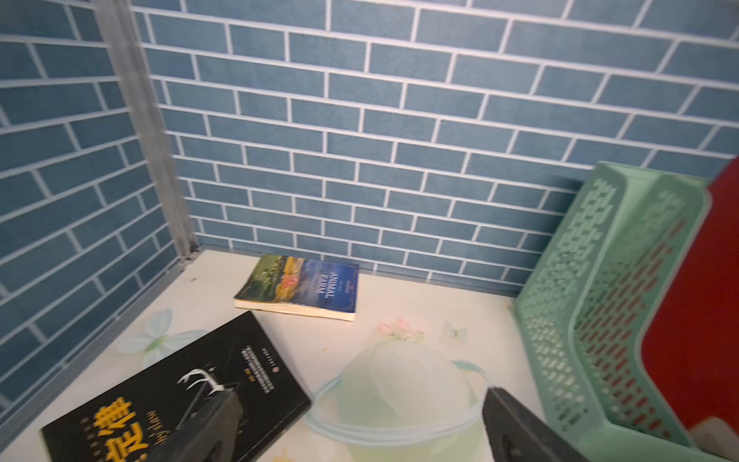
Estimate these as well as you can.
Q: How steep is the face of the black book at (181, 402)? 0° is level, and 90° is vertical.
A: 19 degrees
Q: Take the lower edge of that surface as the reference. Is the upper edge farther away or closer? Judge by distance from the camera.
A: farther away
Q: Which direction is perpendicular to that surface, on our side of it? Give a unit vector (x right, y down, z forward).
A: x=0.41, y=-0.71, z=-0.57
